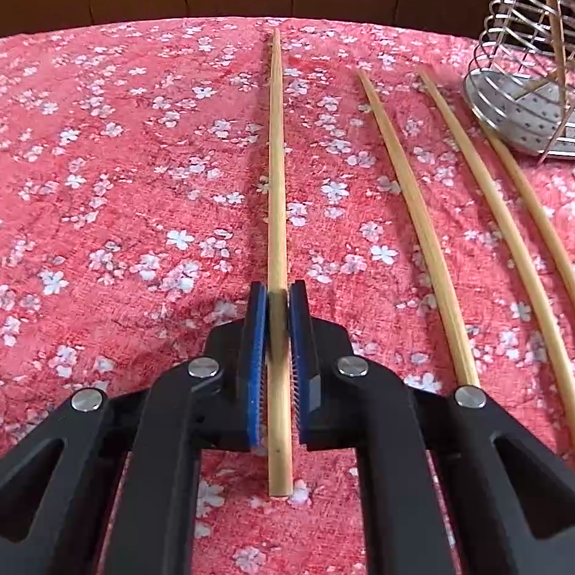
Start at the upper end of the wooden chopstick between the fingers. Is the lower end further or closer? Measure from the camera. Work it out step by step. Ends: lower [280, 496]; upper [275, 27]
Axis, upper to lower (right, down, forward): [0.02, 0.90, -0.44]
Result: closer
